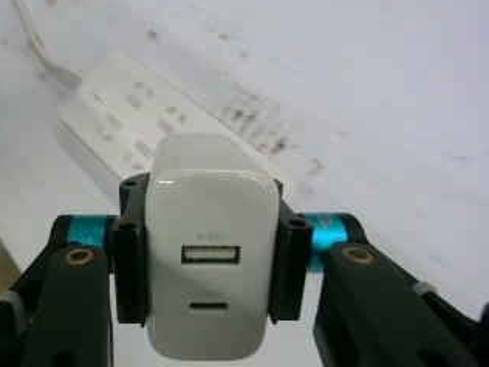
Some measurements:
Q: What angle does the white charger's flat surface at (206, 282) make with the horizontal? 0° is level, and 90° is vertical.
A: 39°
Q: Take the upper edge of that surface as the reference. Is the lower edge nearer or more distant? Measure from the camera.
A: More distant
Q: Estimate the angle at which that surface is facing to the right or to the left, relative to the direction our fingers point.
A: Left by 1°
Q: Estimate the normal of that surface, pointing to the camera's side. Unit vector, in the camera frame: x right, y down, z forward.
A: (0.21, 0.29, -0.93)
